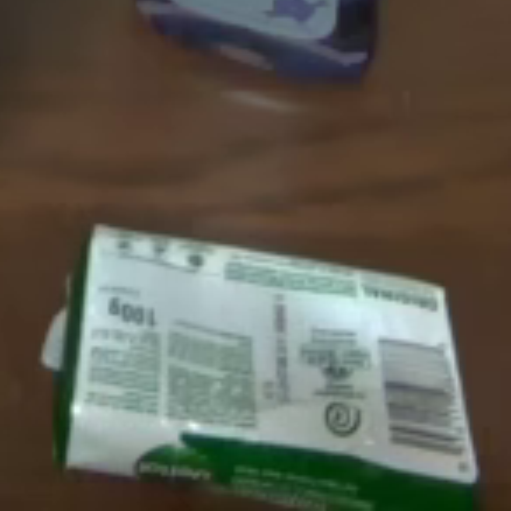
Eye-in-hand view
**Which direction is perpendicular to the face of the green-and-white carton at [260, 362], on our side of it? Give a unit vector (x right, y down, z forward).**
x=0.16, y=-0.65, z=-0.74

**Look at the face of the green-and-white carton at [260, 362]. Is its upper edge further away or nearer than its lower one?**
further away

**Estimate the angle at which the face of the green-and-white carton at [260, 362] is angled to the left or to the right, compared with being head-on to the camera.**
12 deg to the right

